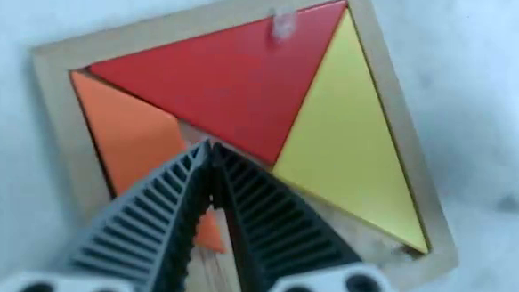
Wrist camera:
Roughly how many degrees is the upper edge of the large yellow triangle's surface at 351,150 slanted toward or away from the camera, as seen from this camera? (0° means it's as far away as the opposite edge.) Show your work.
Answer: Normal (right, down, forward): [0.31, 0.05, -0.95]
Result: Toward the camera by 4 degrees
